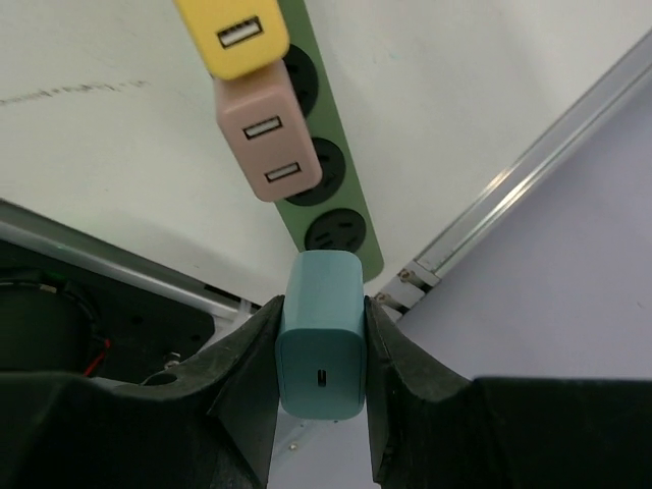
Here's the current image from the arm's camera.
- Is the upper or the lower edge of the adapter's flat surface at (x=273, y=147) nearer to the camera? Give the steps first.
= Normal (right, down, forward): (0.23, 0.66, -0.72)
Result: upper
